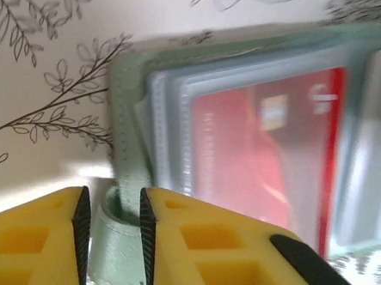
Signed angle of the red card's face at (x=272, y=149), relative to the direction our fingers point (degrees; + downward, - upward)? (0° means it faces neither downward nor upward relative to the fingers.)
-11

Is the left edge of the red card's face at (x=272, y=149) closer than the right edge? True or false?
true

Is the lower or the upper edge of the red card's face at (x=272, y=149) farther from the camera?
the lower edge

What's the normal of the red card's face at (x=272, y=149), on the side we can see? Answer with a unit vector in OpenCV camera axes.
x=0.46, y=0.40, z=-0.79

